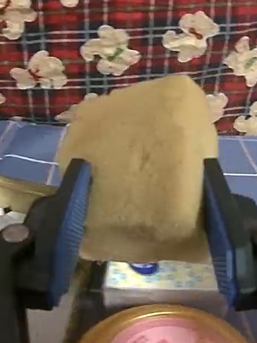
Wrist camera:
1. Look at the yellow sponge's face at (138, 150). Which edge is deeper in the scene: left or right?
left
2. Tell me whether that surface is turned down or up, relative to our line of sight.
up
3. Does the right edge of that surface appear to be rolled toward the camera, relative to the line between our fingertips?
yep
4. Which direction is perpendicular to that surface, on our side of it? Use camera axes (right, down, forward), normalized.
(-0.51, -0.41, -0.75)
